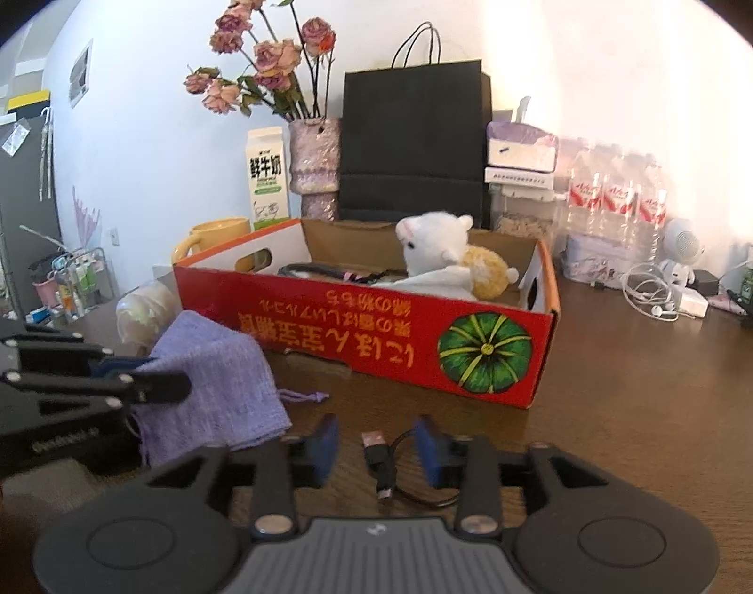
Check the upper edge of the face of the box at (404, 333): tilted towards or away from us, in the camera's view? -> towards us
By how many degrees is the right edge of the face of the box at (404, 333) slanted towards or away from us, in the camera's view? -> 21° towards us
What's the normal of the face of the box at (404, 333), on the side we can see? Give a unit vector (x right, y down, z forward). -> x=-0.38, y=0.39, z=-0.84
